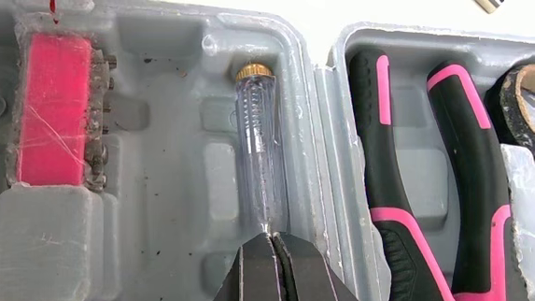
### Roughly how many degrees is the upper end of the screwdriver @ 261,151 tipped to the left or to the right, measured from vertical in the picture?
4 degrees left

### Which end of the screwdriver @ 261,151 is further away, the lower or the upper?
Upper

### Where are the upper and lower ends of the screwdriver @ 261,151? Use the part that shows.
254,63 and 267,233

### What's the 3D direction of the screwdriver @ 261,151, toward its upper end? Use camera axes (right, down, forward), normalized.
(-0.08, -0.93, 0.35)

